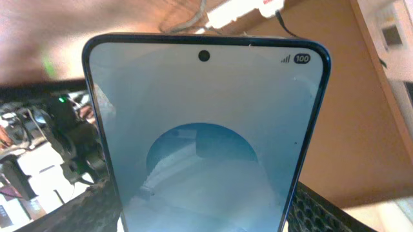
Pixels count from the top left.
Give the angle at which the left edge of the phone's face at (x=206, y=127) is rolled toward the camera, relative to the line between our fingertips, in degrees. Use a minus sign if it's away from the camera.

-1

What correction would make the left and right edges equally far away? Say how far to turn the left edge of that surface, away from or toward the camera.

turn it toward the camera by 2 deg

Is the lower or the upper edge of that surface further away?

the lower edge

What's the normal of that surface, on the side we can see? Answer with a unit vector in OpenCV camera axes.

[-0.03, 0.41, -0.91]

